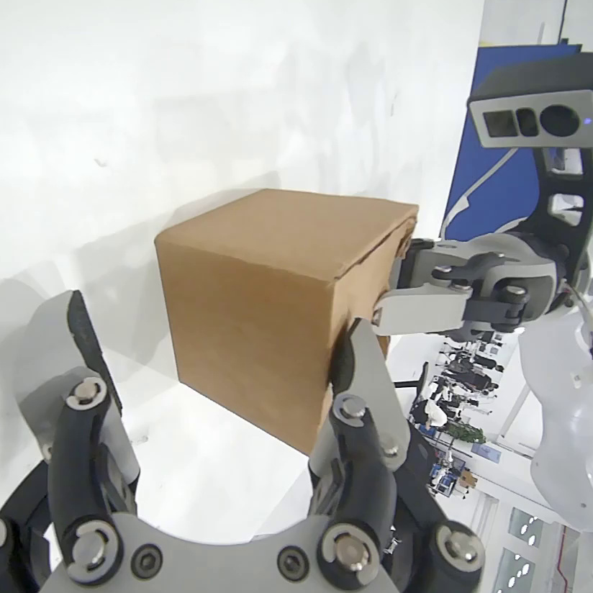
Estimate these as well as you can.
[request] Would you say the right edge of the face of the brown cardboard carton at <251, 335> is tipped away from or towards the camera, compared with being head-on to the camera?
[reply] Towards
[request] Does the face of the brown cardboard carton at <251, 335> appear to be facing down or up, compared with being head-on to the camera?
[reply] Down
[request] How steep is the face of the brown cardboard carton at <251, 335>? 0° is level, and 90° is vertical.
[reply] 87 degrees
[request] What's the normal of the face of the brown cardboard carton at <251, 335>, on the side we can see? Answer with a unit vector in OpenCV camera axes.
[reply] x=-0.48, y=0.38, z=-0.79
